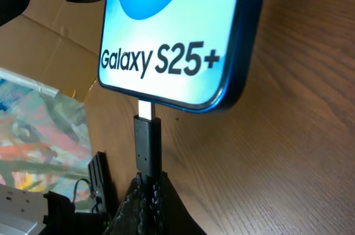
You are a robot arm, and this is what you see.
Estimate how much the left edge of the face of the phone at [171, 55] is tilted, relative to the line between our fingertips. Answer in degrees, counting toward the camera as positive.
-49
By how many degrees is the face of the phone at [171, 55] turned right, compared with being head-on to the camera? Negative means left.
-44
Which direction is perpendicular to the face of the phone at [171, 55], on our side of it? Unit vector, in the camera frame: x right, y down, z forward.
(-0.65, -0.06, -0.76)
